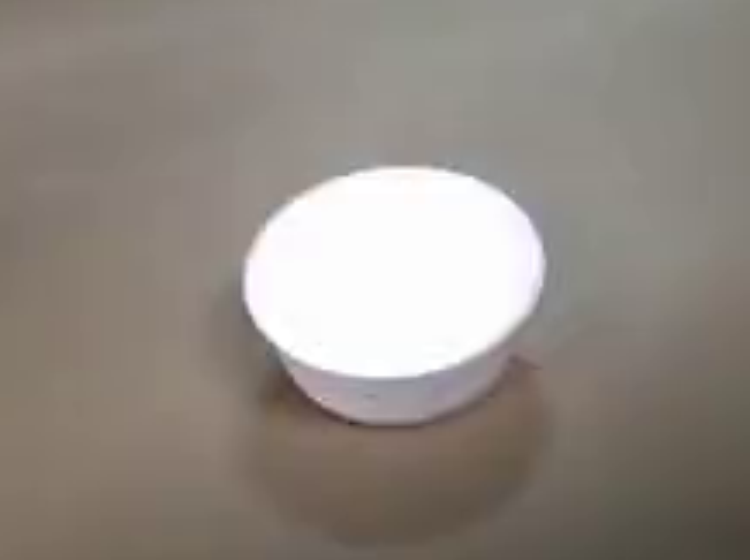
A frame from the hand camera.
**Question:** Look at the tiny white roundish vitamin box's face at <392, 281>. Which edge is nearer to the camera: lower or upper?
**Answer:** Lower.

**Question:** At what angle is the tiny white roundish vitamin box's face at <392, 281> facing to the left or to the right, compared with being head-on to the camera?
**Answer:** 7° left.

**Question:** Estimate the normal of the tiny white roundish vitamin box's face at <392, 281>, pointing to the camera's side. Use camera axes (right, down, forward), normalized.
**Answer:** (-0.10, -0.66, -0.74)

